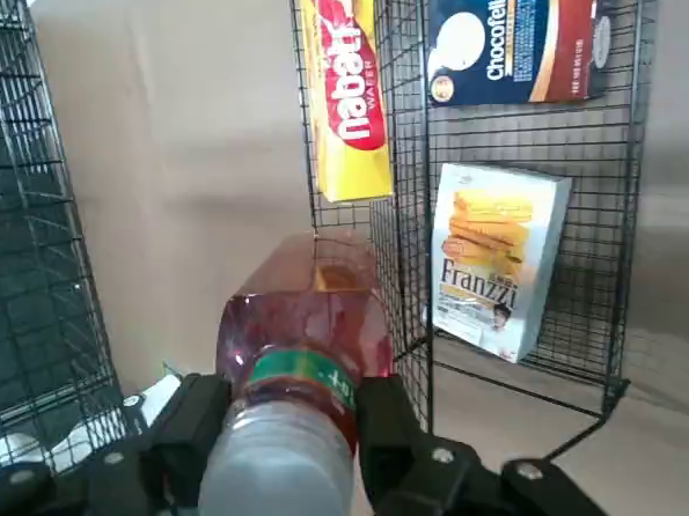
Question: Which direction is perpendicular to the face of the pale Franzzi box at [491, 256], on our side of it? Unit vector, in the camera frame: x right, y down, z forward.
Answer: x=-0.67, y=0.22, z=-0.71

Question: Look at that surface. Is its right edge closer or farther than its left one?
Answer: closer

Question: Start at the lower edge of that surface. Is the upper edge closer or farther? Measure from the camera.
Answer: closer

